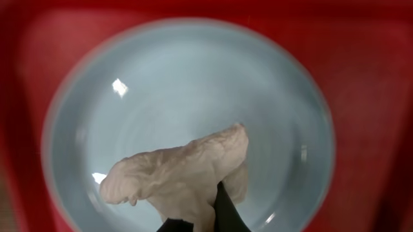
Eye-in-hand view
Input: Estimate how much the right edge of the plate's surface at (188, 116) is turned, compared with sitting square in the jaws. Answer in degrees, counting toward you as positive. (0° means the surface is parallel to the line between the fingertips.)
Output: -4
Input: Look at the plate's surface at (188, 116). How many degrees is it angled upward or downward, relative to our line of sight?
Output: down by 18°
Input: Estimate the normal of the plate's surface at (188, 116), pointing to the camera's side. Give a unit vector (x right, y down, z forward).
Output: (0.06, 0.31, -0.95)
